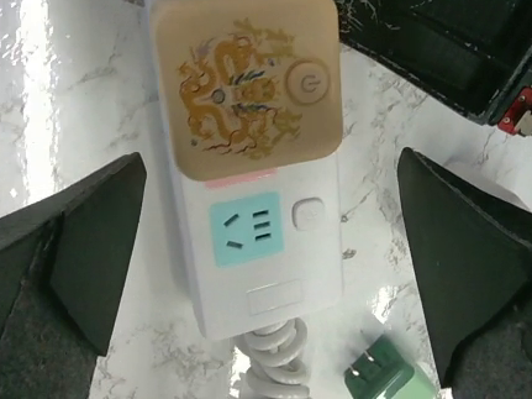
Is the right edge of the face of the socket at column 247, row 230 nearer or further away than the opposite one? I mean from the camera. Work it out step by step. Normal (right, down, forward): (0.29, 0.44, -0.85)
Result: Further away.
